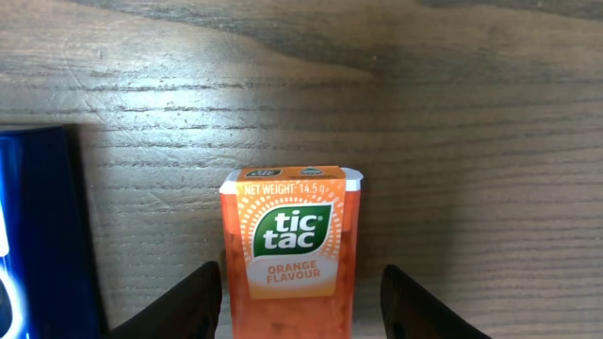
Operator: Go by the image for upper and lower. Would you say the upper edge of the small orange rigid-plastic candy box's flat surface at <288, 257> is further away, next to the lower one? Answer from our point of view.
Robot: no
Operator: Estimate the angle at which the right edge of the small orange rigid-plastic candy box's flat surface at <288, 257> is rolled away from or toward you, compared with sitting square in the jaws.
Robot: 6° away from me
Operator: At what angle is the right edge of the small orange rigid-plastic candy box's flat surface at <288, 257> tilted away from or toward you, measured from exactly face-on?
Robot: 2° away from me
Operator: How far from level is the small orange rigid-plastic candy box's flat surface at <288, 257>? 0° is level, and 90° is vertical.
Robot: 4°
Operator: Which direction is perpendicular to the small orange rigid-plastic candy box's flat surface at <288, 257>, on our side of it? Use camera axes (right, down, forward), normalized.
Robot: x=0.06, y=0.22, z=-0.97
